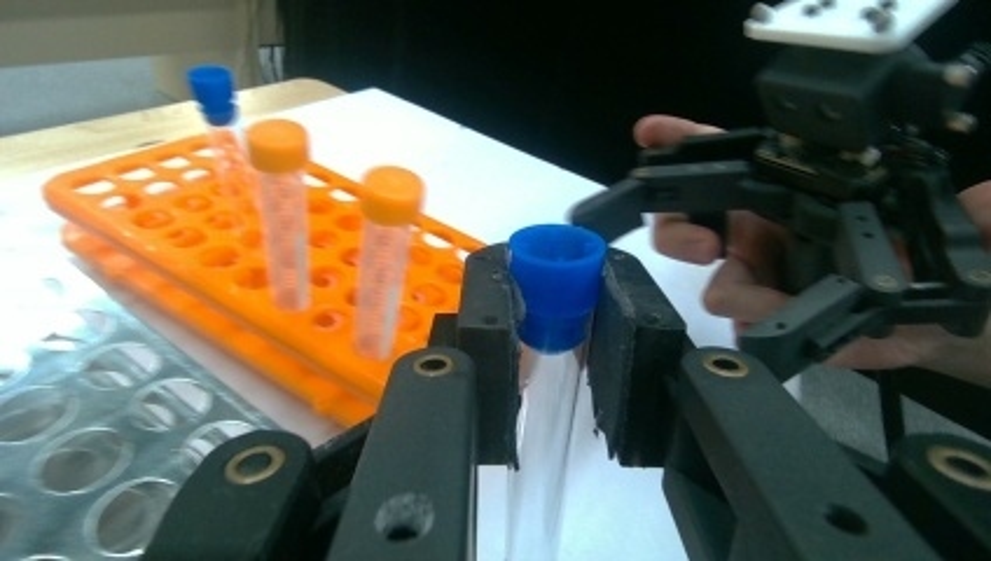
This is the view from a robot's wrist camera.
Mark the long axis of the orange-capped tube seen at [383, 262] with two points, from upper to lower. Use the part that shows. [398, 167] and [369, 358]
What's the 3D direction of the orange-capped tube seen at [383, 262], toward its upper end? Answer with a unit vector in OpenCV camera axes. x=0.26, y=-0.70, z=-0.67
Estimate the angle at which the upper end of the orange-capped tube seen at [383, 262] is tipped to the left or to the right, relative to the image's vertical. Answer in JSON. {"direction": "right", "degrees": 9}
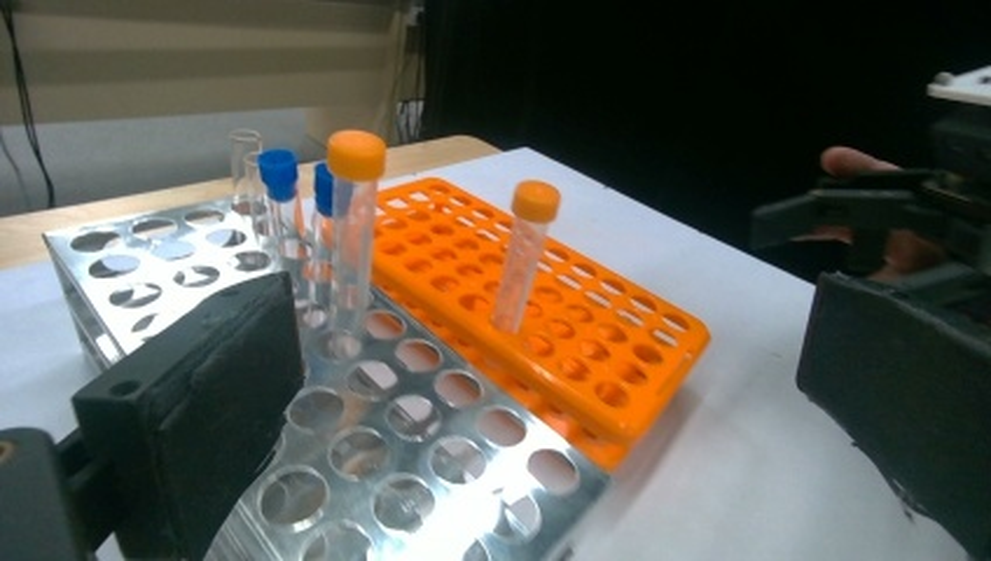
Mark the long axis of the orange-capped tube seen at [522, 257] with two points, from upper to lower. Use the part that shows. [540, 181] and [504, 331]
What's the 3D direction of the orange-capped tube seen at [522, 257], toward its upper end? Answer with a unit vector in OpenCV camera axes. x=0.15, y=-0.75, z=-0.65
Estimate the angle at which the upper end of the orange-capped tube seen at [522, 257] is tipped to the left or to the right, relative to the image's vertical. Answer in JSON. {"direction": "right", "degrees": 14}
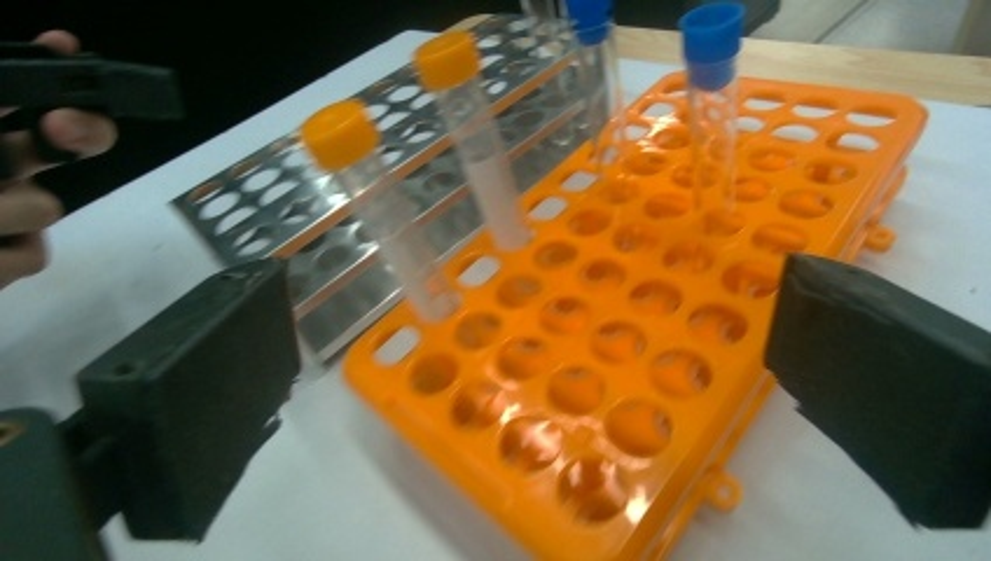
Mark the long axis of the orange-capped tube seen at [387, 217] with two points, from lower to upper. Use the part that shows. [442, 319] and [326, 107]
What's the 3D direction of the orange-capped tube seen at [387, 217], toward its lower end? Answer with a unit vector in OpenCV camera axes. x=0.27, y=0.67, z=0.69
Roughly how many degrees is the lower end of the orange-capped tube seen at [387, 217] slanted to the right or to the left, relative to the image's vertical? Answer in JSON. {"direction": "right", "degrees": 29}
